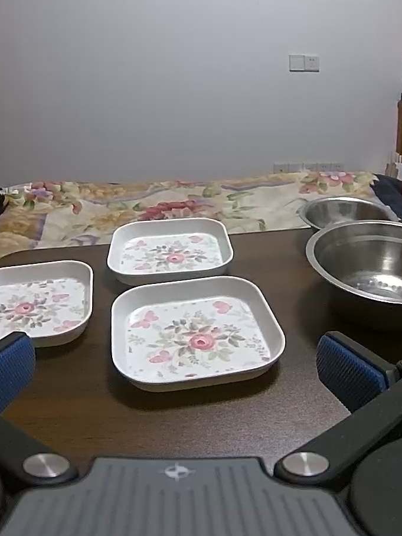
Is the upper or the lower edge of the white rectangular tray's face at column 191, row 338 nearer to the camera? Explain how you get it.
Normal (right, down, forward): x=-0.04, y=-0.86, z=-0.52
Result: the lower edge

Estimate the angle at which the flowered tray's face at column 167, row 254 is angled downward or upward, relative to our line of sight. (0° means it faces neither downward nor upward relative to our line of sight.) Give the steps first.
Normal (right, down, forward): x=-0.05, y=-0.85, z=-0.52
Result: upward by 60°

